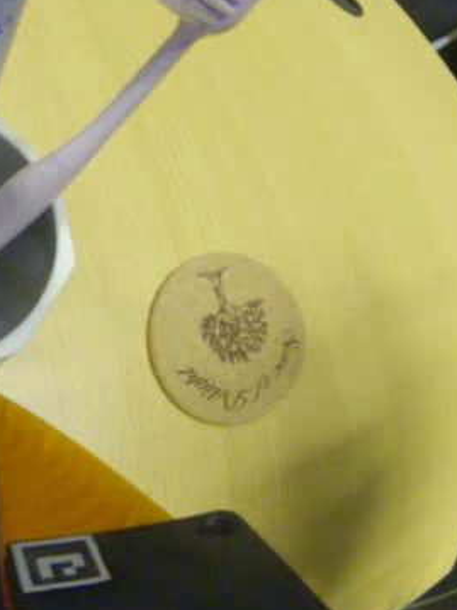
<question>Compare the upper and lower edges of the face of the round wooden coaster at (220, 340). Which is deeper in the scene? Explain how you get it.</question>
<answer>Normal (right, down, forward): [0.59, -0.24, -0.77]
Result: upper</answer>
